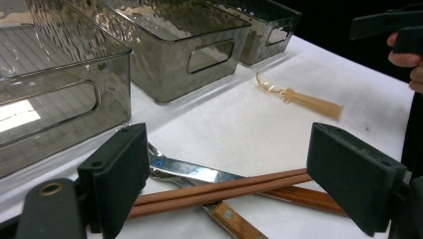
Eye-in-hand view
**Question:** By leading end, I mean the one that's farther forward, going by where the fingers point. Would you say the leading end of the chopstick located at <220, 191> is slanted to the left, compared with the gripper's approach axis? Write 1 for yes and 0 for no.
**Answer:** 0

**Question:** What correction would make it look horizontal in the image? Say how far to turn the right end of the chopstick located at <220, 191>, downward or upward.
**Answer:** turn it downward by 11 degrees

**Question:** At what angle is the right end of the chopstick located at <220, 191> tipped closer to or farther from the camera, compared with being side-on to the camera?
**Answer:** farther from the camera by 18 degrees

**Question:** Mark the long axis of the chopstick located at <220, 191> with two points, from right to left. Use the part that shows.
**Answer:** <310, 174> and <128, 208>

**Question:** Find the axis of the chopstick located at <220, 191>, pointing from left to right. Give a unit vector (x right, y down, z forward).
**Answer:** [0.96, -0.09, 0.27]

